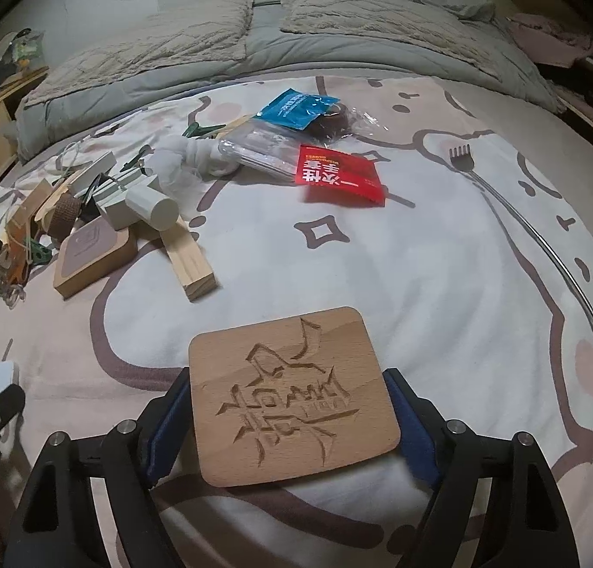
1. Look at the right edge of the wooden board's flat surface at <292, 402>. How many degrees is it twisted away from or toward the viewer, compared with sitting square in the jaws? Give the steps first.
Normal (right, down, forward): x=0.01, y=-0.59, z=-0.81
Line between the fingertips: x=1.00, y=0.00, z=0.02
Result: Toward by 1°.
